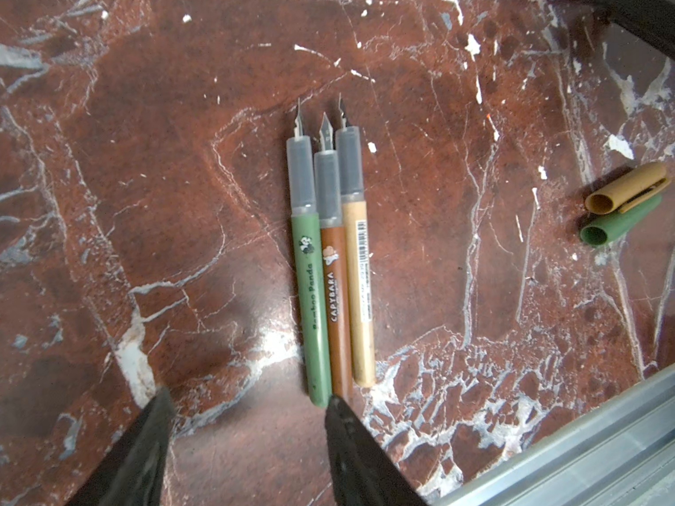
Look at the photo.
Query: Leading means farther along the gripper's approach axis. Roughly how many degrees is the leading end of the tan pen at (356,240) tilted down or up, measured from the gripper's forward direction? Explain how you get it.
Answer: Ends: upper (346,96); lower (366,386)
Axis, lower to upper (right, down, forward): [-0.07, -0.99, -0.10]
Fingers: [-0.27, -0.47, 0.84]
Result: 66° up
